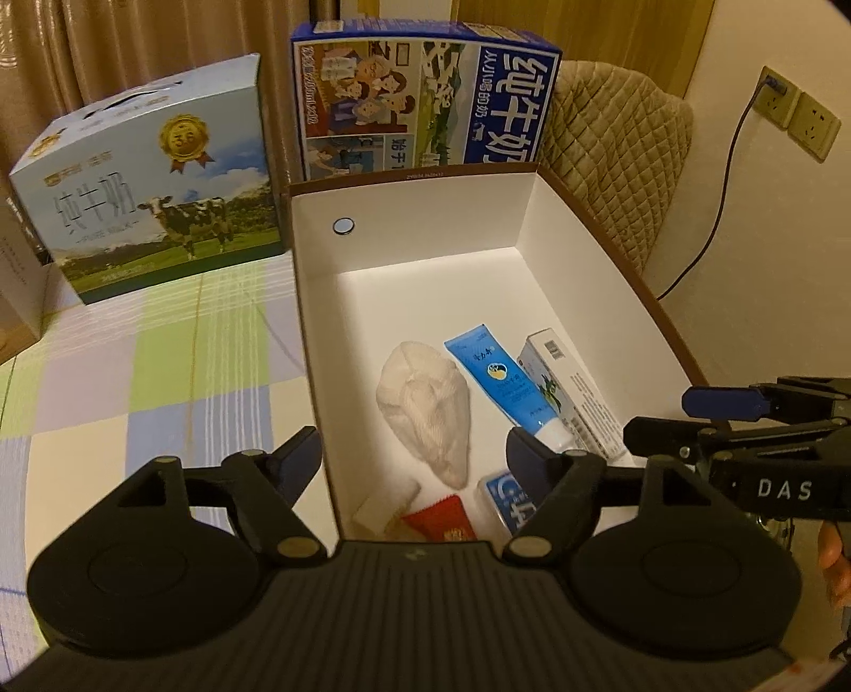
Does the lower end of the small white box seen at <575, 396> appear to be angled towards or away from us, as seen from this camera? towards us
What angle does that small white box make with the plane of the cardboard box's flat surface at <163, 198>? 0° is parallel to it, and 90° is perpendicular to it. 82°
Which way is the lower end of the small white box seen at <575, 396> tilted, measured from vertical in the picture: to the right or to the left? to the right
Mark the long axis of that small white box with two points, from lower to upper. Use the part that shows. <617, 459> and <530, 335>
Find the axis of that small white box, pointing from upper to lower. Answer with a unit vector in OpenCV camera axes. x=0.44, y=0.74, z=-0.51
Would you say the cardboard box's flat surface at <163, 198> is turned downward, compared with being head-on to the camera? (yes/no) yes
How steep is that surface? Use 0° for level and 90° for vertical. 89°
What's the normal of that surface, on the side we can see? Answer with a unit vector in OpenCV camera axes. x=0.31, y=0.79, z=-0.52
